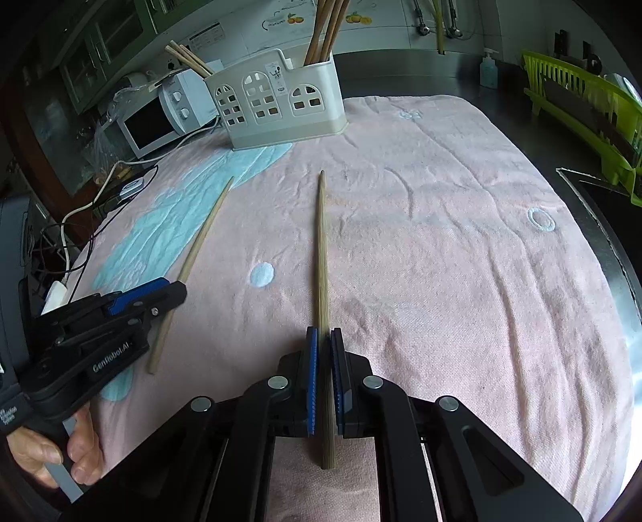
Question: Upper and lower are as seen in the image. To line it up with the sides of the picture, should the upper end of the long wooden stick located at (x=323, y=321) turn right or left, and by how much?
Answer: turn it 2 deg right

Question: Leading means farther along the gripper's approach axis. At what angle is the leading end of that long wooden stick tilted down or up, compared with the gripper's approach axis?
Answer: 37 deg up

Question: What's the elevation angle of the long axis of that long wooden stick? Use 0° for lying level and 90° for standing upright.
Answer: 0 deg

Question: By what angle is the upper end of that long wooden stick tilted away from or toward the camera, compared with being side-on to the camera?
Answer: 41 deg away

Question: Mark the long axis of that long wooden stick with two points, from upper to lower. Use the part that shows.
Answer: (x=318, y=170) and (x=328, y=469)

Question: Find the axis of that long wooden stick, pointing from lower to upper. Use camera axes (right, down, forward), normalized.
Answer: [-0.02, -0.76, 0.65]

